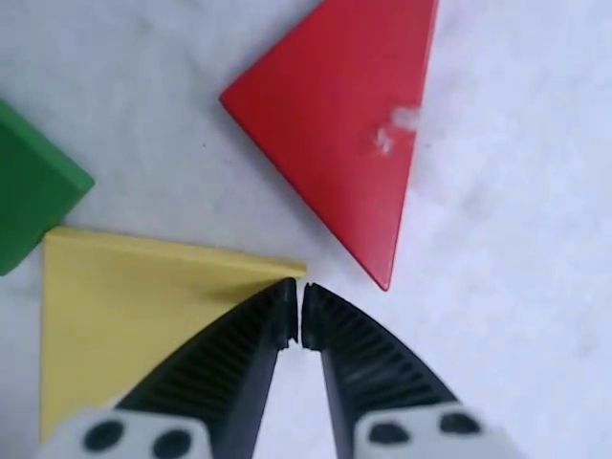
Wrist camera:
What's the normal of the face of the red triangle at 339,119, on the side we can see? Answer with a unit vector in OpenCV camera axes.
x=0.00, y=0.29, z=-0.96

